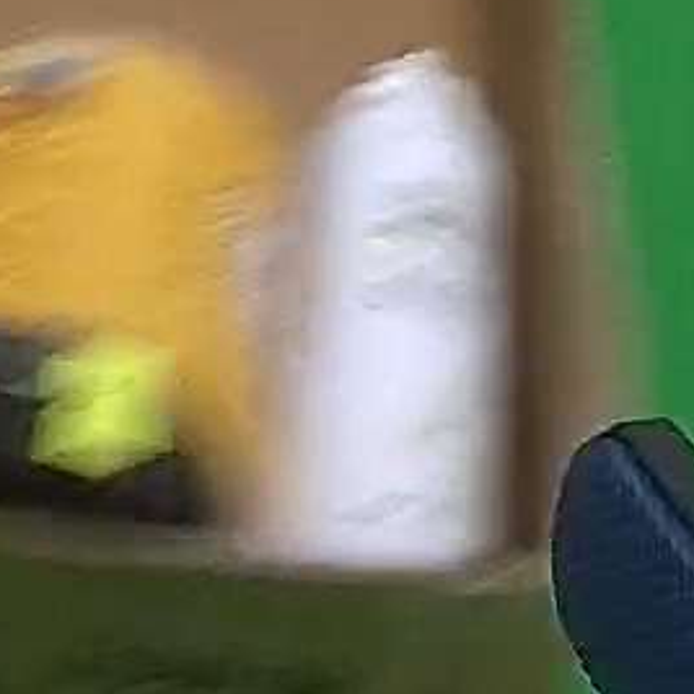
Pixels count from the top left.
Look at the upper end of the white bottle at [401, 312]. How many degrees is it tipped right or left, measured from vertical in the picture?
3 deg right

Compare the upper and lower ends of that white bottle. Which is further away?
the upper end

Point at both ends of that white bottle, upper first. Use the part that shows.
[410, 50] and [381, 573]

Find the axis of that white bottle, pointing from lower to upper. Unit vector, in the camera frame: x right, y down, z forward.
[0.06, -0.67, 0.74]

